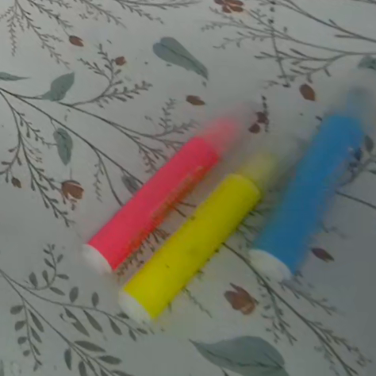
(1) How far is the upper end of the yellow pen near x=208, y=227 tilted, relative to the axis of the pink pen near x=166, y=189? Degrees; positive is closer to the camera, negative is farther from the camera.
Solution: 1
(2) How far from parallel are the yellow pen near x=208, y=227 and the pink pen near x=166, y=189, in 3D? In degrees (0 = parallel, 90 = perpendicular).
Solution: 1°
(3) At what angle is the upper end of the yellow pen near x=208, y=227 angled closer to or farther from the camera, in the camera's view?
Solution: 25° farther
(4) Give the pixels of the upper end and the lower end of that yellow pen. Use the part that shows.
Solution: x=292, y=135 and x=128, y=315
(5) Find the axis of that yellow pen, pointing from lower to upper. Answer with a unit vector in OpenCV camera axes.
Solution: [0.58, -0.69, 0.43]
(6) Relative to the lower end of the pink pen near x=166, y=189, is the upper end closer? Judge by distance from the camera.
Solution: no
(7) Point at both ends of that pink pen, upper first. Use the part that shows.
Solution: x=246, y=108 and x=91, y=265
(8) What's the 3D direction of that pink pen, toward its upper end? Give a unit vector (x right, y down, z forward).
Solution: [0.59, -0.68, 0.44]
